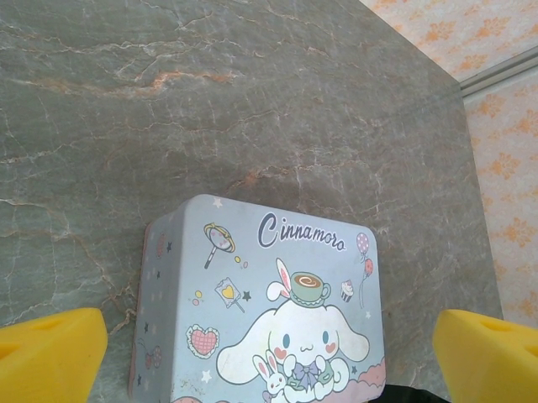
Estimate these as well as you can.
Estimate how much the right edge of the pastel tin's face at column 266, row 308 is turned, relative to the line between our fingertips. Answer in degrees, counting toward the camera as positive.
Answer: -39
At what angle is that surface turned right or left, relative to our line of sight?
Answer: 38° right
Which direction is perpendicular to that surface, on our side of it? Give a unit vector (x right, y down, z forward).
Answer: (0.61, -0.21, -0.76)
